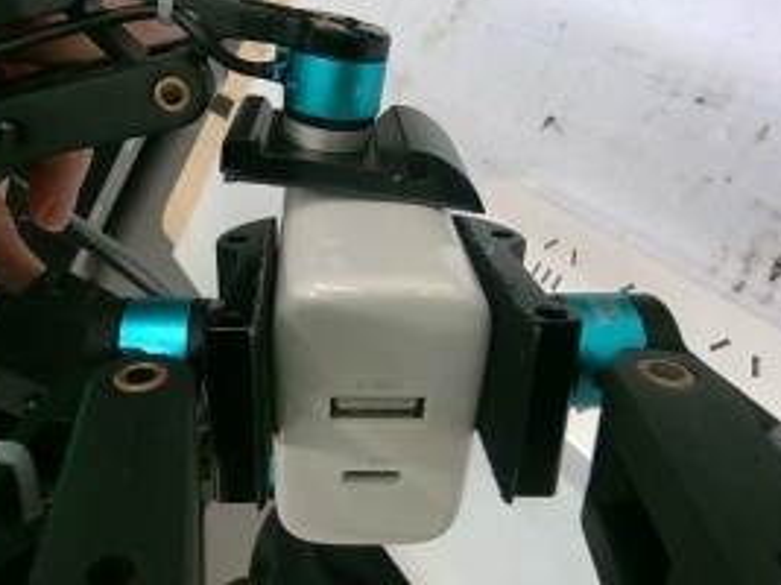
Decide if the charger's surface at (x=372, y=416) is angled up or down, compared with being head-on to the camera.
Down
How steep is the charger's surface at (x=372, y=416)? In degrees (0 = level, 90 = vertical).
62°
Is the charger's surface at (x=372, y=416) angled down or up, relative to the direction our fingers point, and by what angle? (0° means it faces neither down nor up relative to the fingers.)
5° down
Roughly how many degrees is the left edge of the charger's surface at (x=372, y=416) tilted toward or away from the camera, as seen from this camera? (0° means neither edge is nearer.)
10° toward
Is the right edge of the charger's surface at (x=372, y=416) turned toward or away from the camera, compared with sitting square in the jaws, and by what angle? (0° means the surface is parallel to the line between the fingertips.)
2° away
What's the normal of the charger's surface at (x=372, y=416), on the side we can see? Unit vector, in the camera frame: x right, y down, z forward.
(0.16, 0.47, -0.87)
